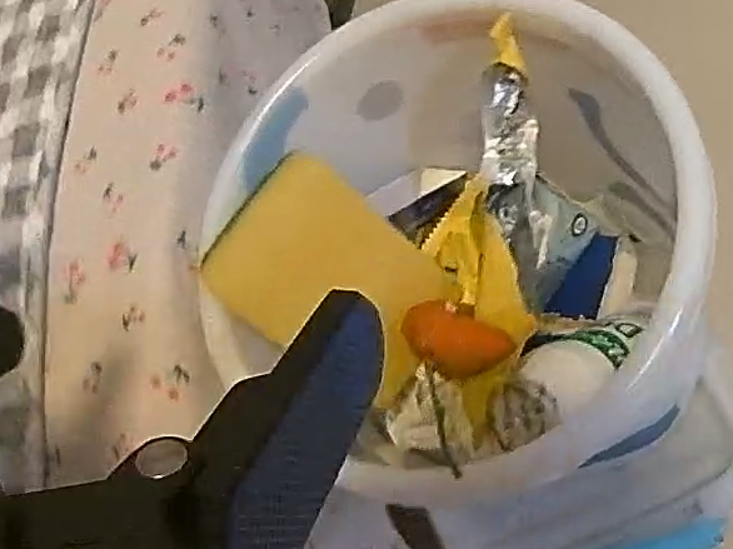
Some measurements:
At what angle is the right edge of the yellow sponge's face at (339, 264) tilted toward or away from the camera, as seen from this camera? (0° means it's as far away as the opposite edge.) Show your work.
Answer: Normal (right, down, forward): (0.40, 0.27, -0.87)
Result: Away by 23°.
